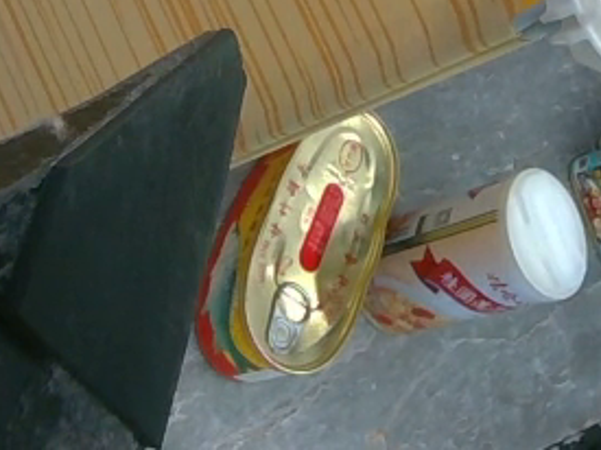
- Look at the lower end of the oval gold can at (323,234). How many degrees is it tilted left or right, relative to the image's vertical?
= 19 degrees left
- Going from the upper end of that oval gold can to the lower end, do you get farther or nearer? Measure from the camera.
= Nearer
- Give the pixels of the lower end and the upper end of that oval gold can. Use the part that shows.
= (277,369) and (364,113)
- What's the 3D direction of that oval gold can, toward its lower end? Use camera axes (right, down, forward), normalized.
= (-0.29, 0.84, -0.45)
